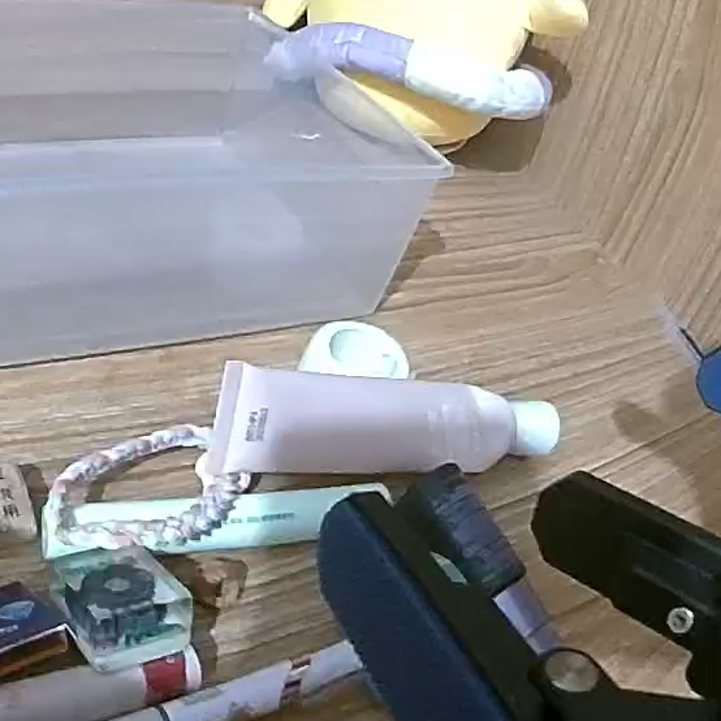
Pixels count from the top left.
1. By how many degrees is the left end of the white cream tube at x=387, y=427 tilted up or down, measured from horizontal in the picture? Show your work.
Ends: left x=213, y=417; right x=559, y=433
Result: up by 3°
